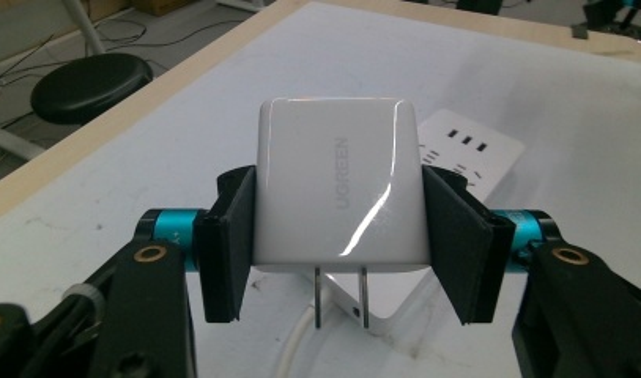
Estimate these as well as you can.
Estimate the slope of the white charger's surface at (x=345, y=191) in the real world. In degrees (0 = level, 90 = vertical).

28 degrees

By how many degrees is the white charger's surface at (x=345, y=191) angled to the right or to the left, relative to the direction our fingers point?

5 degrees left

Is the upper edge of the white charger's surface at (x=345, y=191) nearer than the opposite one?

No

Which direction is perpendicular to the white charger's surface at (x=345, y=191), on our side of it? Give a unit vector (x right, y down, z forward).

x=-0.04, y=-0.26, z=-0.97

